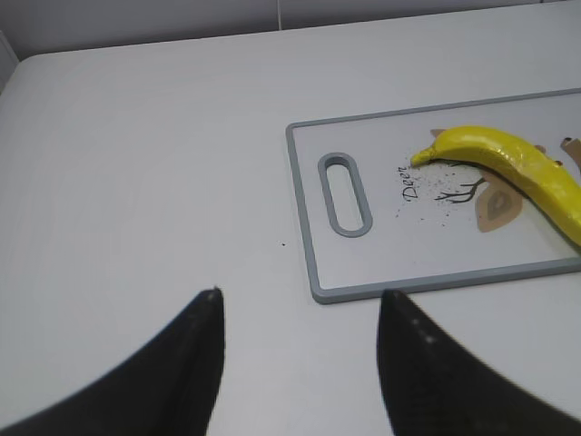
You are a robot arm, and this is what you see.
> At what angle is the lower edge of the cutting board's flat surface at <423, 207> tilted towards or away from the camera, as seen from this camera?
towards by 40 degrees
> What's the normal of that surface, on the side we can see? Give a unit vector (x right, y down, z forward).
x=-0.08, y=-0.62, z=-0.78
